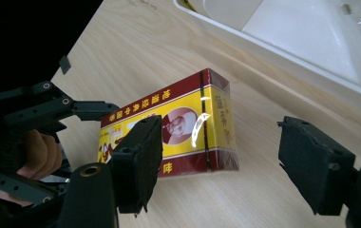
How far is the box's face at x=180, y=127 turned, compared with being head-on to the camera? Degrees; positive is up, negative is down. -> 12
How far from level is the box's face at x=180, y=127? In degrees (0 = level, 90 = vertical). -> 4°
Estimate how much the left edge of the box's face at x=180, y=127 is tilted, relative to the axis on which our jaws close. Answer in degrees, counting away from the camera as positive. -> 33
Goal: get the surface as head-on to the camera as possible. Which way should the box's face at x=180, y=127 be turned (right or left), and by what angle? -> turn it 39° right
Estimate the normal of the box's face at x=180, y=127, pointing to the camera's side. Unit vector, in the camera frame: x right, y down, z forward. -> [-0.62, -0.21, -0.76]
